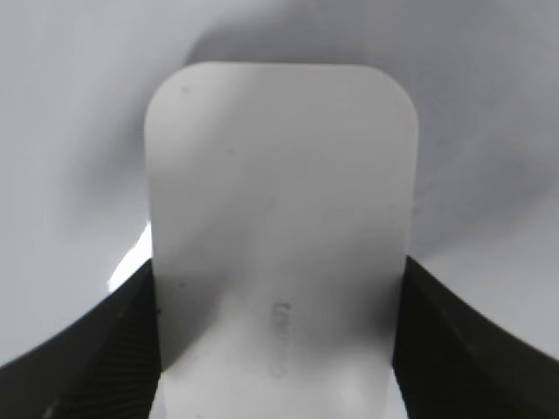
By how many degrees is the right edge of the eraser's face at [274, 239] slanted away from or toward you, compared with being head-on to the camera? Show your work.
Normal (right, down, forward): x=0.03, y=0.27, z=-0.96
Result: away by 1 deg
